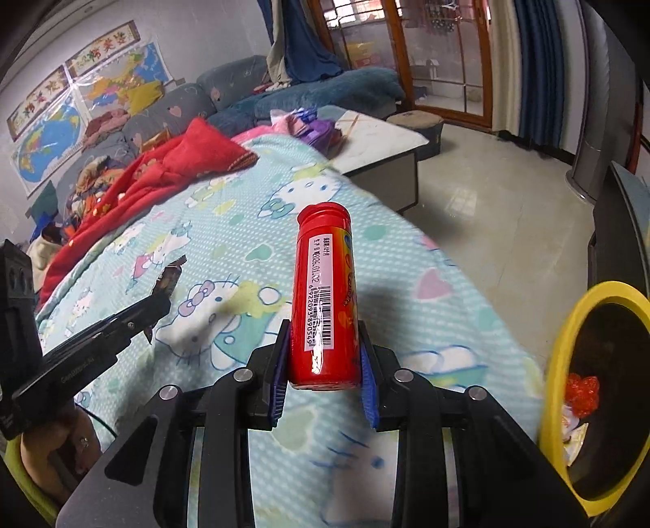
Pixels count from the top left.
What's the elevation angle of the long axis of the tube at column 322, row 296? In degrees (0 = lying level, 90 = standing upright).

7 degrees

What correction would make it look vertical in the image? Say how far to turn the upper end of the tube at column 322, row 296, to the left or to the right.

0 degrees

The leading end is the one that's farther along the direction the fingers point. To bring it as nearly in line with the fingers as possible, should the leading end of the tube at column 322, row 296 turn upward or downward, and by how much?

Turn it 41 degrees downward

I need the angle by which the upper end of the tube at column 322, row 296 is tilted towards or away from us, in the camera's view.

32 degrees away from us

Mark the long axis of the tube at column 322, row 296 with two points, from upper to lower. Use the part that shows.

column 322, row 201 and column 322, row 391

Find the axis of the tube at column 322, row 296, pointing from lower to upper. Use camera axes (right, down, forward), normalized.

[0.00, -0.82, 0.57]

